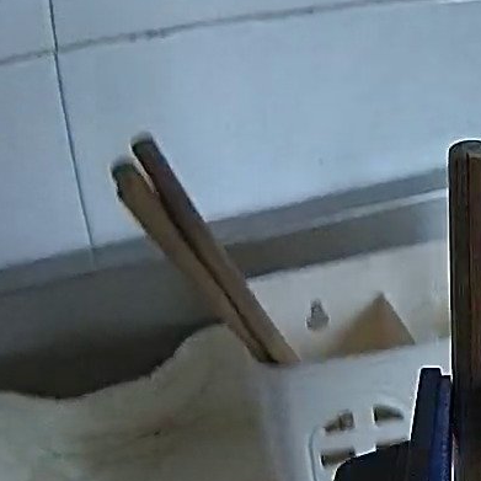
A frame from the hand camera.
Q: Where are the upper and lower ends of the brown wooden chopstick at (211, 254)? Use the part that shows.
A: (136, 137) and (291, 367)
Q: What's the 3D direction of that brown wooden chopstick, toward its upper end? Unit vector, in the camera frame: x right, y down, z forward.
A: (-0.45, -0.69, -0.57)
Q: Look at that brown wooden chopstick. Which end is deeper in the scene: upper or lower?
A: The lower end.
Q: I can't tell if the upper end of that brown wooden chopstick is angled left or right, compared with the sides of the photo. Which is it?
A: Left.
